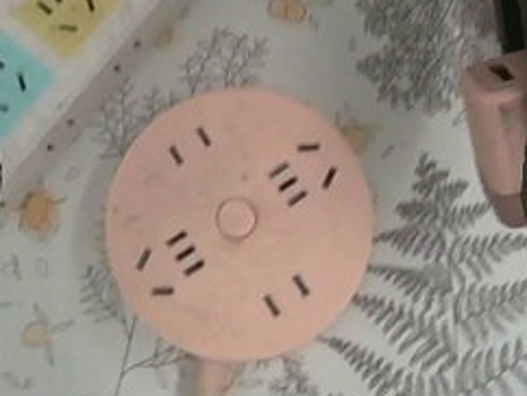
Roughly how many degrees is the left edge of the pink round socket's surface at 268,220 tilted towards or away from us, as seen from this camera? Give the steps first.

Normal (right, down, forward): (-0.10, -0.13, -0.99)
Result: 5° away from us

